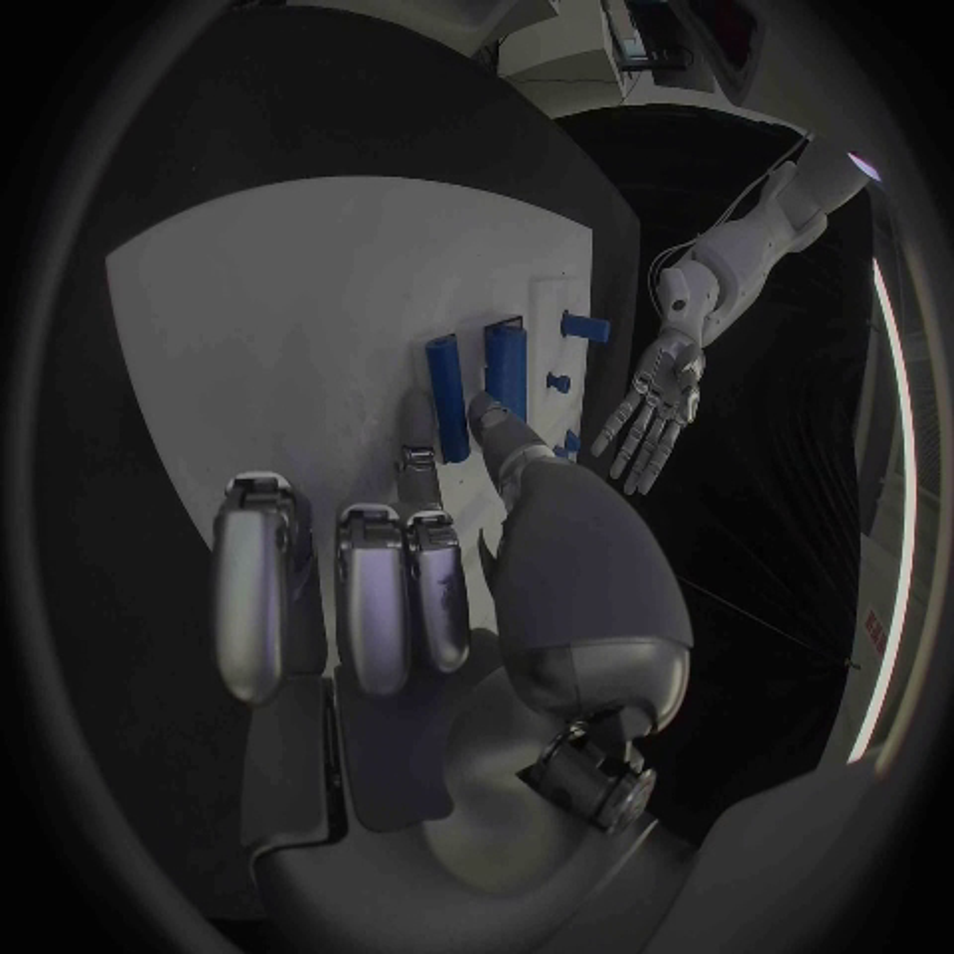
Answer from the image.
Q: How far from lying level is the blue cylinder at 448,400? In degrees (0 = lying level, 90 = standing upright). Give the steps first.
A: Ends: lower 457,462; upper 439,337
Axis, upper to lower (right, down, forward): x=0.12, y=0.83, z=0.55
Up: x=0.76, y=0.31, z=-0.57
Result: 2°
